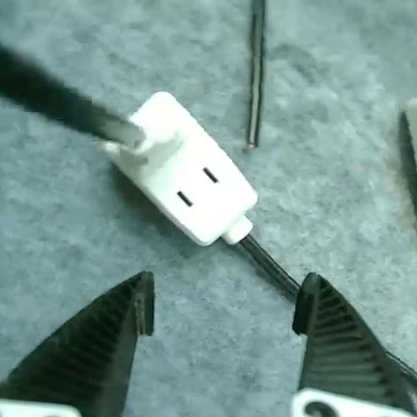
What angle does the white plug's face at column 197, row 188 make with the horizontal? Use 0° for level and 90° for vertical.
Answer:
2 degrees.
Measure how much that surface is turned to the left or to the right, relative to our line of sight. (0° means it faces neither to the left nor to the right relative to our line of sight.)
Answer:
5 degrees right.
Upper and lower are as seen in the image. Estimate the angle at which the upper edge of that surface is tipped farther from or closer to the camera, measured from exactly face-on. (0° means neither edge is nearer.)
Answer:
7 degrees closer.
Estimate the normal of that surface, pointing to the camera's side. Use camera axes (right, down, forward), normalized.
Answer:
x=0.12, y=0.18, z=-0.98
